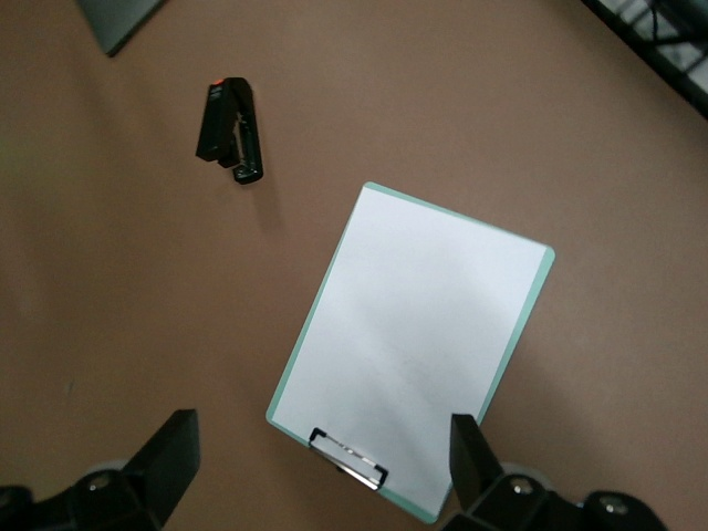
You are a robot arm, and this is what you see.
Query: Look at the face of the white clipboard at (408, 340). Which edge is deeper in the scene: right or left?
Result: the left edge
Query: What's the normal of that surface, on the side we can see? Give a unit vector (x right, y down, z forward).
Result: (-0.34, -0.12, -0.93)
